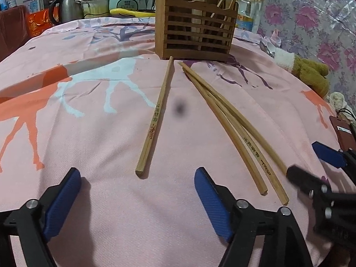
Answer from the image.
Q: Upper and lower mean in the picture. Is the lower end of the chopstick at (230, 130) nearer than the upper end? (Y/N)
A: Y
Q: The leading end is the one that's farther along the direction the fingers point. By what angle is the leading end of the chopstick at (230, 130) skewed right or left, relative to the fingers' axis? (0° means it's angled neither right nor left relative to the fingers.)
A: left by 9 degrees
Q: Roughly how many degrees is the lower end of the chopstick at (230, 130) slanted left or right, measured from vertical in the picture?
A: right by 32 degrees
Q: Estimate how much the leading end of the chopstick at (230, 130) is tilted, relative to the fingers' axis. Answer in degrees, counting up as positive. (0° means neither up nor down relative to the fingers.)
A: 29
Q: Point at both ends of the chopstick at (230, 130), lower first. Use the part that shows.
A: (265, 195) and (185, 70)
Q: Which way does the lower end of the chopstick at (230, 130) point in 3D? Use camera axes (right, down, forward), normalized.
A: [0.30, 0.72, -0.63]
